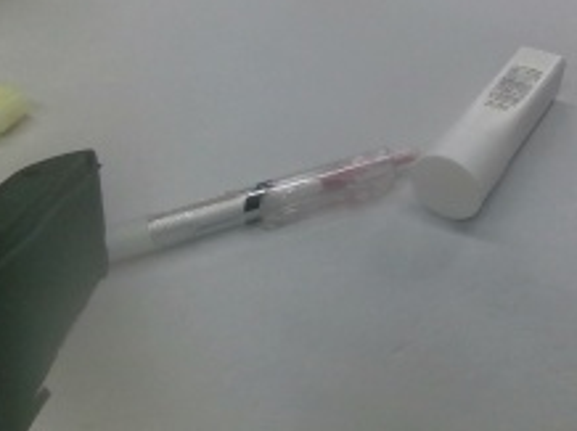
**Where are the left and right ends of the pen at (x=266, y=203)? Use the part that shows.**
(x=106, y=244) and (x=417, y=164)

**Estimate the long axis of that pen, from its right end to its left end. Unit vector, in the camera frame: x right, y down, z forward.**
(-0.95, 0.25, -0.19)

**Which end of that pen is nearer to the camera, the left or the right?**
Left

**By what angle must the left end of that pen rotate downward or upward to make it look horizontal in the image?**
Turn it 14 degrees up

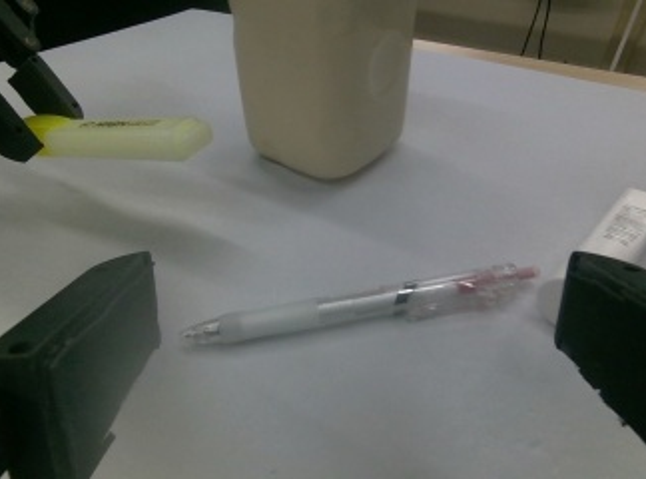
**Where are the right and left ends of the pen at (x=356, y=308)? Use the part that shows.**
(x=539, y=280) and (x=182, y=334)

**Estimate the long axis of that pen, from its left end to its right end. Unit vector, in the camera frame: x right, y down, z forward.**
(0.98, -0.13, 0.14)

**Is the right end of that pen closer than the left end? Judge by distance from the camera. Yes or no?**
No

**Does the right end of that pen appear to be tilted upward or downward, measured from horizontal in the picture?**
Up

